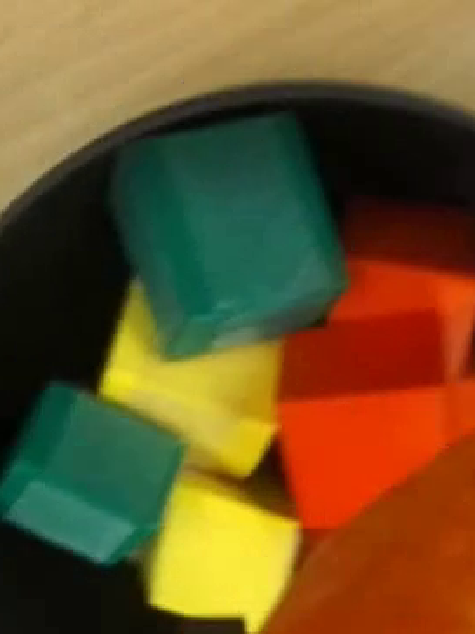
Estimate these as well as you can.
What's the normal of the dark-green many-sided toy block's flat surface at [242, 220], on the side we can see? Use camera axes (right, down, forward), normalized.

[0.05, -0.24, -0.97]

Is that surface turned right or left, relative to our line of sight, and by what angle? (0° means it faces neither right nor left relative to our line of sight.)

Right by 3°.

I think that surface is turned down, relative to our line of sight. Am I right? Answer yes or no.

No.

